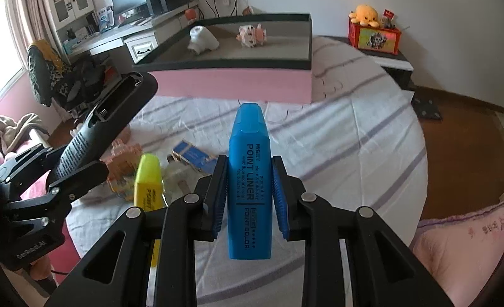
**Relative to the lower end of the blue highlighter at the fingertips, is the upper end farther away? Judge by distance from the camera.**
yes

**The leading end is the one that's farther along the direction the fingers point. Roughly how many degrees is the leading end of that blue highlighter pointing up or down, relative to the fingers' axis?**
44 degrees up

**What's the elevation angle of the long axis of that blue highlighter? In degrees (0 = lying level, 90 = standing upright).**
18 degrees

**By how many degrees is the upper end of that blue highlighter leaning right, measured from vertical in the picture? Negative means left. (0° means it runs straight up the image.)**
0

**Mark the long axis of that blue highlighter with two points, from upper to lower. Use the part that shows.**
column 250, row 102 and column 249, row 260

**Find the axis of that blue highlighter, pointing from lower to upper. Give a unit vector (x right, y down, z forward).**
(0.00, -0.95, 0.33)

